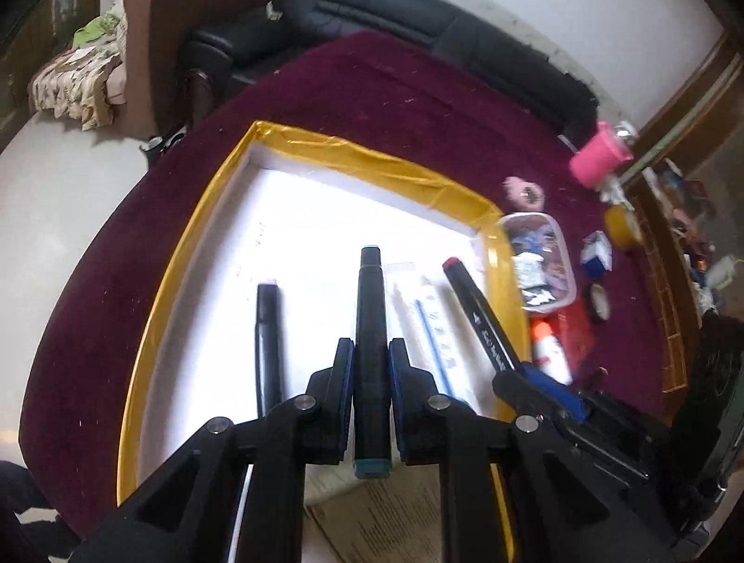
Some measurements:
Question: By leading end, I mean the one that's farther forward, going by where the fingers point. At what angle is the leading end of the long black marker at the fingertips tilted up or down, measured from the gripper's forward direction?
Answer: Up by 25 degrees

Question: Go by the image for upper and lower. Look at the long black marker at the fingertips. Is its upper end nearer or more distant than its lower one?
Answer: More distant

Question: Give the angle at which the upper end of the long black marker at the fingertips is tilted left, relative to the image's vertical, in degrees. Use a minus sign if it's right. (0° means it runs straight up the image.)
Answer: 0

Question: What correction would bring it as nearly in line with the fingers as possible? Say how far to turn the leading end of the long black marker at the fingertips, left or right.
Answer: 0 degrees

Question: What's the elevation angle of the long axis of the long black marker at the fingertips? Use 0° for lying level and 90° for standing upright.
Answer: 21 degrees

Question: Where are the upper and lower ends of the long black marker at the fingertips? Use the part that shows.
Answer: (371,246) and (371,478)

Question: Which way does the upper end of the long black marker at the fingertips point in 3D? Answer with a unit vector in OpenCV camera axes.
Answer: (0.00, -0.68, 0.73)

